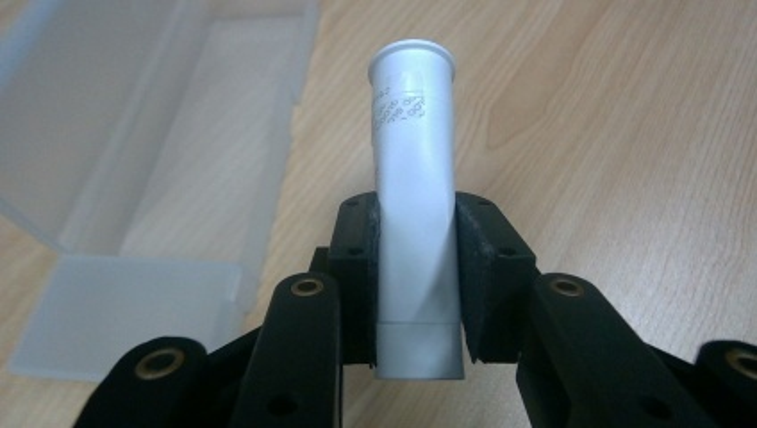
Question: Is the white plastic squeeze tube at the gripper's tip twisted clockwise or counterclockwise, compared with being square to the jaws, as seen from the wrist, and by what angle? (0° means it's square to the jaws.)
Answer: 2° clockwise.

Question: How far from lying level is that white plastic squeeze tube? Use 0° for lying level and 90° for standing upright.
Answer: 10°.

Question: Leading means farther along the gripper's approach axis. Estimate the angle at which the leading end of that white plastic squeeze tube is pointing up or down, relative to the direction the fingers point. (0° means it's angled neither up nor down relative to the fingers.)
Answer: 55° up.

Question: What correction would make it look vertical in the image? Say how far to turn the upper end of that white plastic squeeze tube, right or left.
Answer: 0°.

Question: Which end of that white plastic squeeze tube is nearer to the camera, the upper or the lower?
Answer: Lower.

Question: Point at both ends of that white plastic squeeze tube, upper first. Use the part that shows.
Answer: (x=415, y=39) and (x=418, y=379)

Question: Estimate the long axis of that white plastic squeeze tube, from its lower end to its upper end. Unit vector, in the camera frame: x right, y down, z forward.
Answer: (0.02, -0.95, 0.30)

